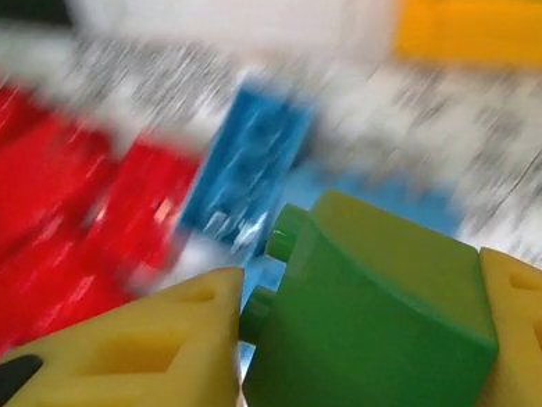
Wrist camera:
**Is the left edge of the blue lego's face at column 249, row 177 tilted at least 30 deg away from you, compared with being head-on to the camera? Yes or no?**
no

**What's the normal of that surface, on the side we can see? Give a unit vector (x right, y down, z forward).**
(-0.30, -0.05, -0.95)

